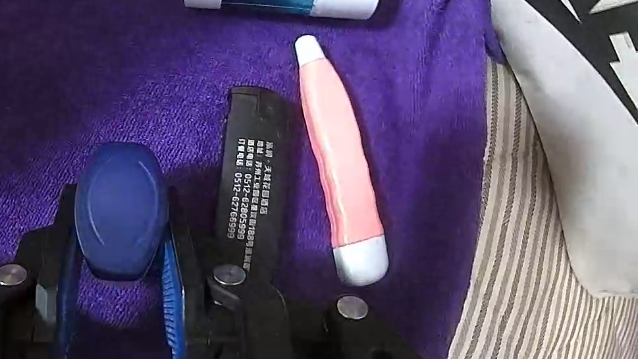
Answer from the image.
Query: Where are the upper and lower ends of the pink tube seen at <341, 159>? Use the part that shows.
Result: <303, 35> and <365, 286>
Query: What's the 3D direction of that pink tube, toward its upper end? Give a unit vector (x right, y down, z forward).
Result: x=-0.23, y=-0.95, z=0.20
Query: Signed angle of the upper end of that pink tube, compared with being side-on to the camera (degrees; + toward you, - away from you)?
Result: -15
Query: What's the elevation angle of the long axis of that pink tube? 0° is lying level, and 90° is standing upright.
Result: 3°
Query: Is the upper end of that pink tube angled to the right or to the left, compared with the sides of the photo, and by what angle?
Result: Left by 14°
